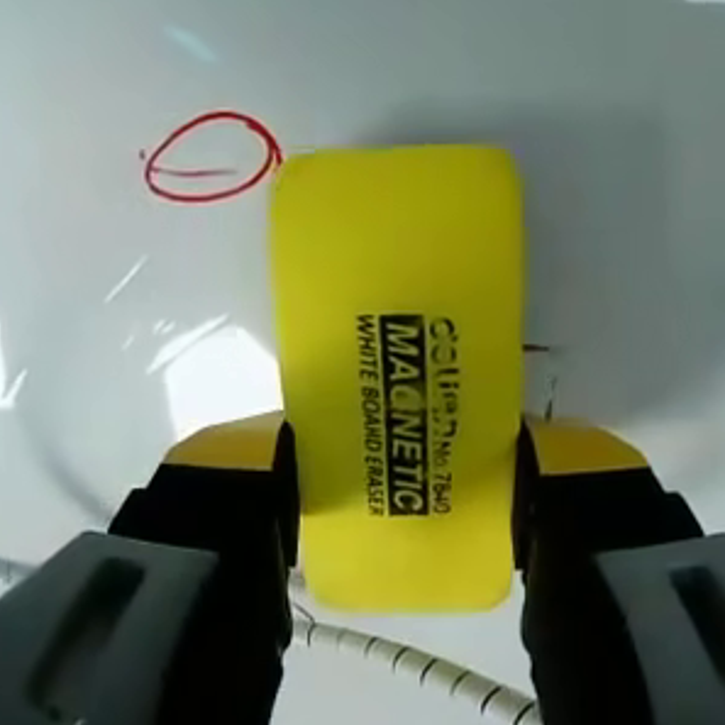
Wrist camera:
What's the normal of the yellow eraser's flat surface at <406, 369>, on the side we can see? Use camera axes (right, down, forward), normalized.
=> (-0.11, 0.28, -0.95)
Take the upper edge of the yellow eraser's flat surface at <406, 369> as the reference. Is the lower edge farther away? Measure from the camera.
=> yep
